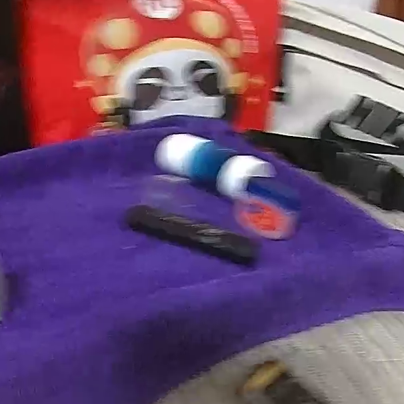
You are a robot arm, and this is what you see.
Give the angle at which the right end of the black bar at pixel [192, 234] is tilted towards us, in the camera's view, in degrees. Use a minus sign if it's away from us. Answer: 20
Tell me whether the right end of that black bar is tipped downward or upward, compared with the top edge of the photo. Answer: downward
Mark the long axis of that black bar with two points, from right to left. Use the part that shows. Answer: [258, 258] and [124, 215]
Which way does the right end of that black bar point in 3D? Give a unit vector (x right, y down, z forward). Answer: x=0.90, y=0.26, z=-0.34
